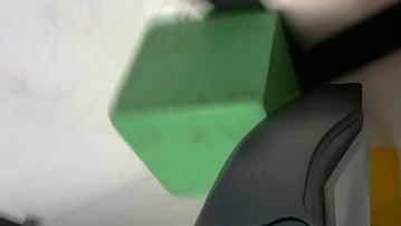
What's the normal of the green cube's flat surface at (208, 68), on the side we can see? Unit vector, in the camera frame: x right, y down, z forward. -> (-0.35, -0.65, -0.67)
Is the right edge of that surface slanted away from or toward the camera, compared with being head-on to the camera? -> Toward the camera.
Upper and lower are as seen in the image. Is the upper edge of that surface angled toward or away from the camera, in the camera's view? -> Away from the camera.
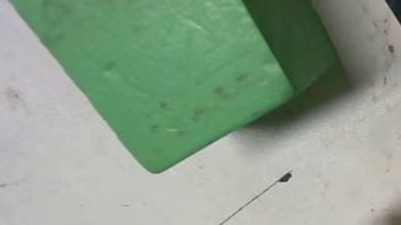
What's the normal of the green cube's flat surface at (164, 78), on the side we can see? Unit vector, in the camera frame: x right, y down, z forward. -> (-0.42, 0.27, -0.87)
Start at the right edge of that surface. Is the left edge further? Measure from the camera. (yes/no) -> Yes.
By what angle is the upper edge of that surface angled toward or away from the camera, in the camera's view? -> 15 deg toward the camera.
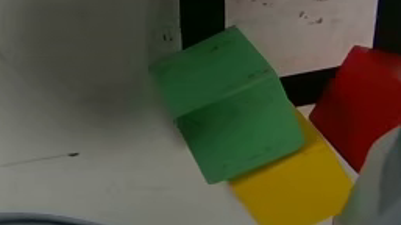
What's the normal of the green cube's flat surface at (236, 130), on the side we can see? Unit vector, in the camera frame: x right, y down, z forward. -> (0.28, 0.38, -0.88)
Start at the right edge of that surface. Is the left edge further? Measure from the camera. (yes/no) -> No.
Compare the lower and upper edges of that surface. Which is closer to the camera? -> The upper edge.
